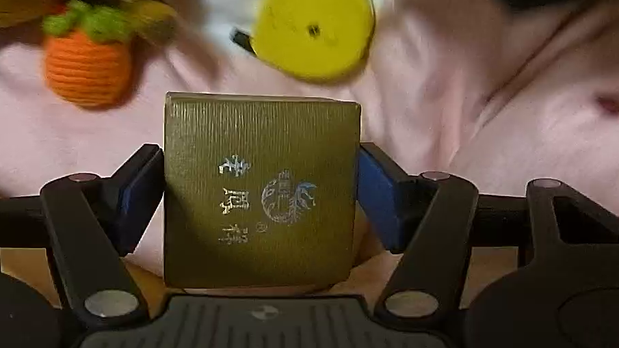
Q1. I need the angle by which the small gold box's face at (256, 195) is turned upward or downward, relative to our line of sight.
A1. 17° down

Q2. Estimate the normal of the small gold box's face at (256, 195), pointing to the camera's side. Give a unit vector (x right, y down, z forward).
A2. x=0.14, y=0.25, z=-0.96

